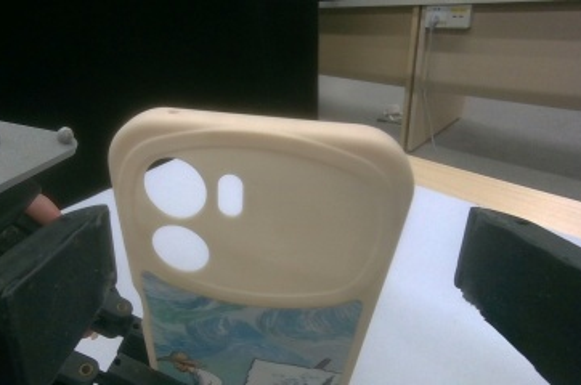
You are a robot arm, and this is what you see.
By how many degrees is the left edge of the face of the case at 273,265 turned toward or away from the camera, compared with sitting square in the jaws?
10 deg away from the camera
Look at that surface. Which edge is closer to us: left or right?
The right edge
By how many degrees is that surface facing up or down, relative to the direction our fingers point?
12 deg down
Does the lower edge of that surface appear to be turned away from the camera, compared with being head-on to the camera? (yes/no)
Yes
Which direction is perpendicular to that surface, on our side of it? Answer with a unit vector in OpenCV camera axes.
(-0.08, 0.48, -0.87)
